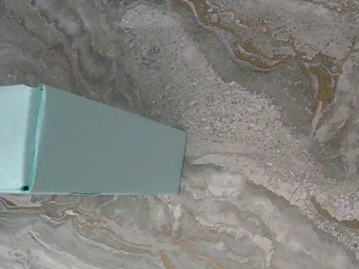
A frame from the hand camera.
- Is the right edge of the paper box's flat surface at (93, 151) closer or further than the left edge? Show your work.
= Normal (right, down, forward): [0.82, 0.01, -0.57]
Result: further
